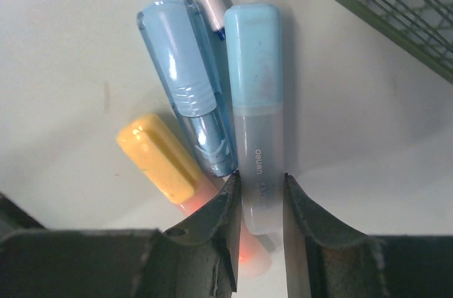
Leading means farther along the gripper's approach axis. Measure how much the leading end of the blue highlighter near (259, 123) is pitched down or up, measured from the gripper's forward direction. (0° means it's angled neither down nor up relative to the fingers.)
Up by 64 degrees
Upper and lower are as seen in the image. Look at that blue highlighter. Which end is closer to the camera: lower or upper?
The upper end
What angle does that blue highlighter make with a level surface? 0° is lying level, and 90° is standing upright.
1 degree
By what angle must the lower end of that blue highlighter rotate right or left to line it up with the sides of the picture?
Turn it left by 2 degrees
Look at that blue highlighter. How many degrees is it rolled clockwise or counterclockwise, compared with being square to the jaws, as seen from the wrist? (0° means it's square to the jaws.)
Counterclockwise by 2 degrees
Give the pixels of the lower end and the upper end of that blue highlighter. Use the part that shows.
(264, 234) and (254, 4)
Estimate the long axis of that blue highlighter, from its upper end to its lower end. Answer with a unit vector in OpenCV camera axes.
x=0.09, y=0.90, z=0.42
